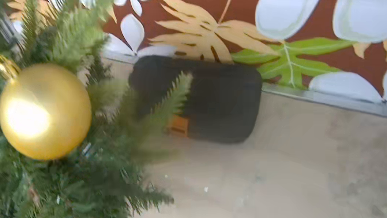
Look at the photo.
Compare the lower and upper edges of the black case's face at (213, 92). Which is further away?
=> Upper.
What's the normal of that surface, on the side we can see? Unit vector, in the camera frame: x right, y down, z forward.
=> [0.03, -0.57, -0.82]
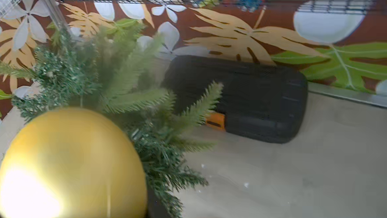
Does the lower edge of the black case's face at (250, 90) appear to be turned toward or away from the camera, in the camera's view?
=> Toward.
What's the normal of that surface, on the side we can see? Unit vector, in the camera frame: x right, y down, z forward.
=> [-0.07, -0.55, -0.84]
